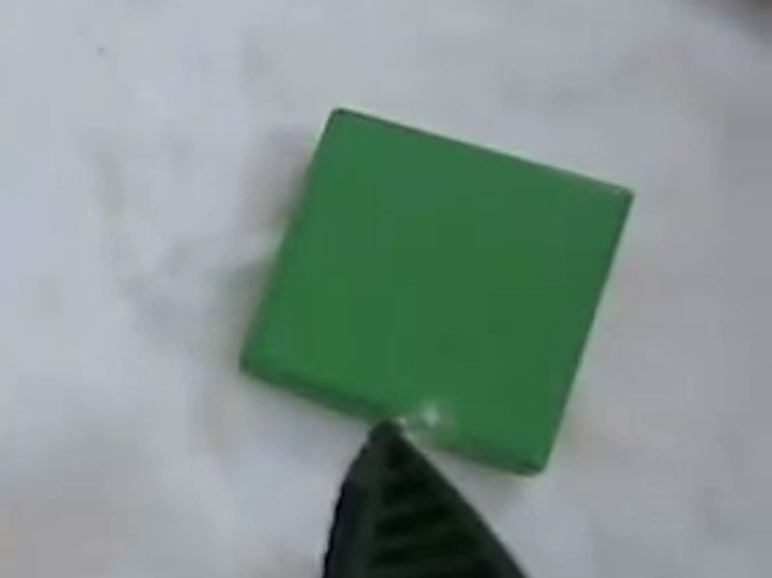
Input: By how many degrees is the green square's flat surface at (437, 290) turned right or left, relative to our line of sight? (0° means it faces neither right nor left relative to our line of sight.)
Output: Right by 5 degrees.
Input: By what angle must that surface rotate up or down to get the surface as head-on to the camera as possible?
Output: Turn it down by 16 degrees.
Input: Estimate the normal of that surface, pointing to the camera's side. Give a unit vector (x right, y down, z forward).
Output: (0.05, -0.28, -0.96)
